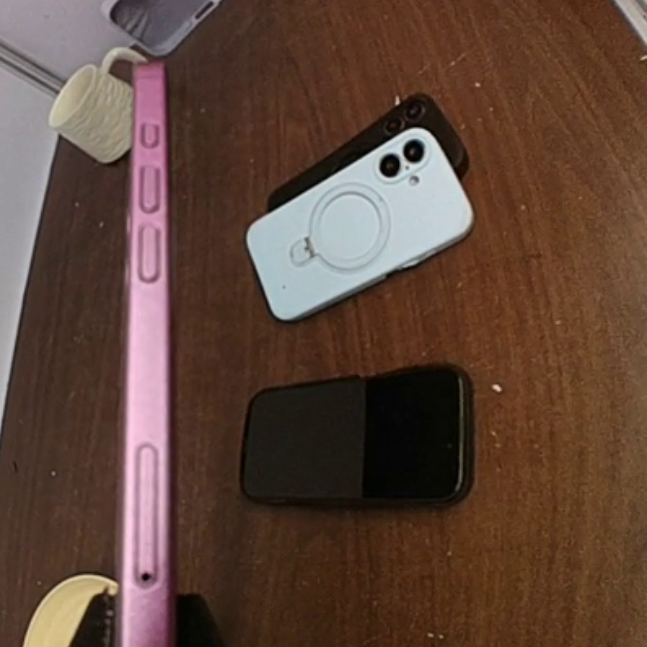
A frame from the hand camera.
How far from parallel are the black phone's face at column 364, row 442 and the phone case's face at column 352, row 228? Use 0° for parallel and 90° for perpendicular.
18°.
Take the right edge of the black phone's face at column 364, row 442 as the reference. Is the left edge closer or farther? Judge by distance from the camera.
Farther.
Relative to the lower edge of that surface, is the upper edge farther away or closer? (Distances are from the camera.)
Farther away.
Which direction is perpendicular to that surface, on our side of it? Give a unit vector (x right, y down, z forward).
x=-0.52, y=-0.34, z=-0.78
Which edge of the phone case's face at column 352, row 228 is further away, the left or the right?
Left.
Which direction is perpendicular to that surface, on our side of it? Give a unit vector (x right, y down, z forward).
x=-0.44, y=-0.06, z=-0.90
